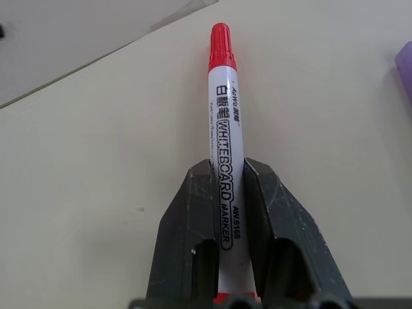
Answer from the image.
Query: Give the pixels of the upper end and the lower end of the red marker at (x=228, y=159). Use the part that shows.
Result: (x=218, y=23) and (x=237, y=298)
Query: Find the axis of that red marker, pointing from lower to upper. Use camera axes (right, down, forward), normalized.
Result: [-0.02, -0.89, 0.45]
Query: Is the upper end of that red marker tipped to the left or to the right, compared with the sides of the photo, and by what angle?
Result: Left by 4 degrees
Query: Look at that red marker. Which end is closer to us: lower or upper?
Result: Lower
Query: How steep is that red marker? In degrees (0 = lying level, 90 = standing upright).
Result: 0 degrees
